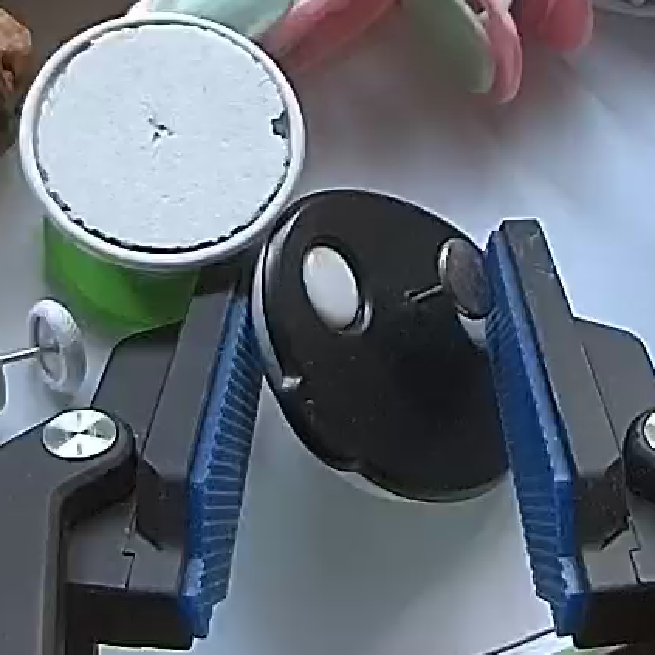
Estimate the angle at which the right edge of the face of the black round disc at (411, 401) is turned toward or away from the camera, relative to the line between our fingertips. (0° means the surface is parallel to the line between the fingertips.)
33° away from the camera.
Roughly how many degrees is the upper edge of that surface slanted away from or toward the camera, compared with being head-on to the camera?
2° away from the camera.
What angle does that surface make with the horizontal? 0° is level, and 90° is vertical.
28°.
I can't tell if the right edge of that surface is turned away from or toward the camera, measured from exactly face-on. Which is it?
Away from the camera.
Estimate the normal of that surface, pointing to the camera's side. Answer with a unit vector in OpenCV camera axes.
[0.52, -0.08, -0.85]
